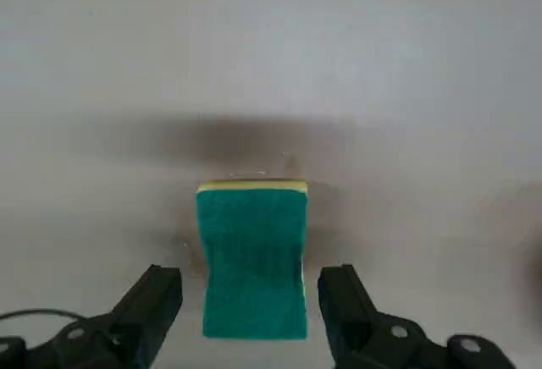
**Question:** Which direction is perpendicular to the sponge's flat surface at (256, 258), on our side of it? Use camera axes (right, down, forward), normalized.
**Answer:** [-0.04, 0.25, -0.97]

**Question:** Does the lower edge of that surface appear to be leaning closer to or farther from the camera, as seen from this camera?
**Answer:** farther

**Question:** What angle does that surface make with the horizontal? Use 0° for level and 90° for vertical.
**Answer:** 1 degree

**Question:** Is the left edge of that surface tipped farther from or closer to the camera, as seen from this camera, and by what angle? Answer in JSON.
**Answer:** {"direction": "farther", "degrees": 5}

